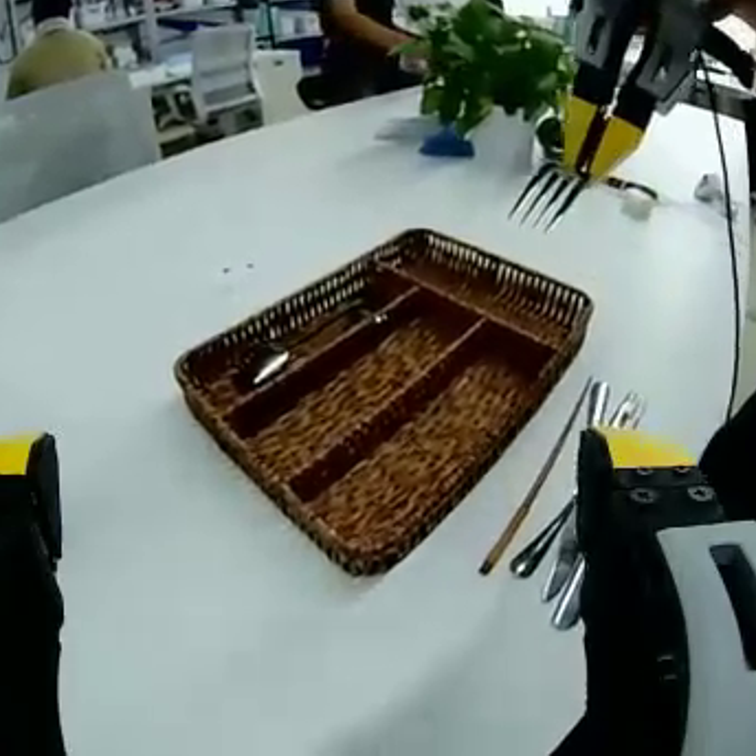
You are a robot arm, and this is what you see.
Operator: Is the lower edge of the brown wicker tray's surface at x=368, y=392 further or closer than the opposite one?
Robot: closer
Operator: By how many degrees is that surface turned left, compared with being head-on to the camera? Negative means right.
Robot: 0
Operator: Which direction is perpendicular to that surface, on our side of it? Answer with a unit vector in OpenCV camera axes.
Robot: x=0.01, y=-0.68, z=-0.74
